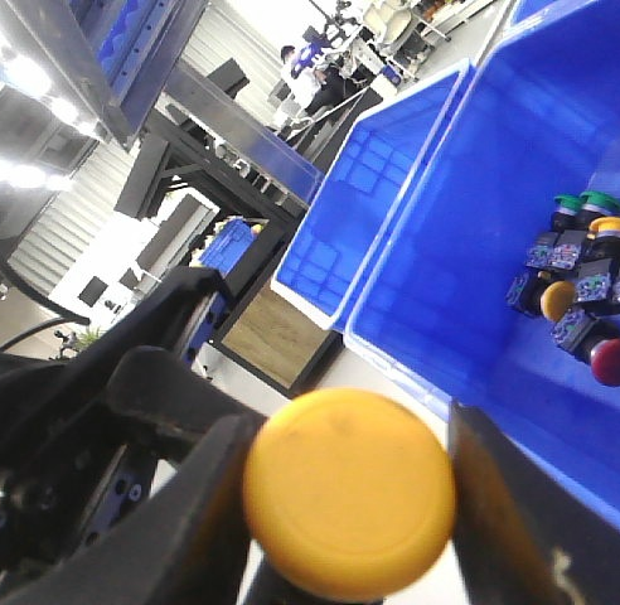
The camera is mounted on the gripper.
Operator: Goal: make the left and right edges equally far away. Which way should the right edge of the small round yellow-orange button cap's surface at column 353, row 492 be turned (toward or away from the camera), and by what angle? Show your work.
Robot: Normal (right, down, forward): [-0.07, -0.53, -0.85]
Result: 0°
